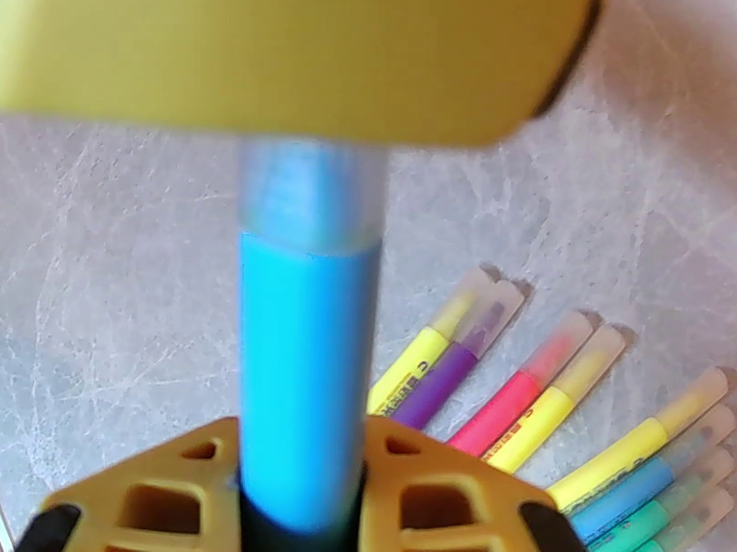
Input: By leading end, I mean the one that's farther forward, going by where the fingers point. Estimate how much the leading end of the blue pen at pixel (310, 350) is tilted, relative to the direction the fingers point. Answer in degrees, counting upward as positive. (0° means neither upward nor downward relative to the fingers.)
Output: 72
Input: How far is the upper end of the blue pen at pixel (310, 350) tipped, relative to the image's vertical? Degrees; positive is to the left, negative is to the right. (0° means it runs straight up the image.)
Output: -3
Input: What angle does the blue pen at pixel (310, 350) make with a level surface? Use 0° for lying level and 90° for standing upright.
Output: 45 degrees.
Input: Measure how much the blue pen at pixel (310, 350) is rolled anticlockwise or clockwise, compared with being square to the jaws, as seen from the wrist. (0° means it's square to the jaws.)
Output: Clockwise by 2 degrees.
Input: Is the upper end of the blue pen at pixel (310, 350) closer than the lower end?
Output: Yes.
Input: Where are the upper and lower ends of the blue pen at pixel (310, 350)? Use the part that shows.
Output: (318, 141) and (299, 551)
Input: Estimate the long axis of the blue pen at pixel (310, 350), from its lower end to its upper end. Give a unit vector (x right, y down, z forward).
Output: [0.06, -0.92, -0.39]
